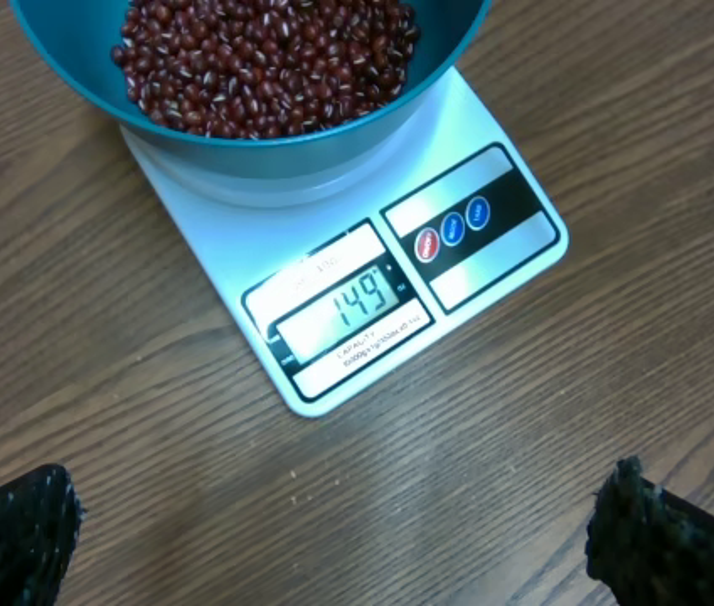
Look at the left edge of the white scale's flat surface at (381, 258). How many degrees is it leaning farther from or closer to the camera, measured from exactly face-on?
Closer by 8 deg.
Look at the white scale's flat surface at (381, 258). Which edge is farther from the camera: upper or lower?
Upper.
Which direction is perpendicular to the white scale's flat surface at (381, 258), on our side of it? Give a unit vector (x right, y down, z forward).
(0.09, -0.14, -0.99)
